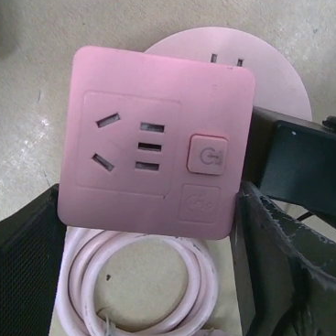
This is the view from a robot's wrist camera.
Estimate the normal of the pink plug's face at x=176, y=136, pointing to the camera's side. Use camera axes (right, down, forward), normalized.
(0.07, 0.20, -0.98)
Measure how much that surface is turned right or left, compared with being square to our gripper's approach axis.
6 degrees right
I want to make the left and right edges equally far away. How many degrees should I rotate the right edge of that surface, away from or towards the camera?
Turn it 5 degrees towards the camera
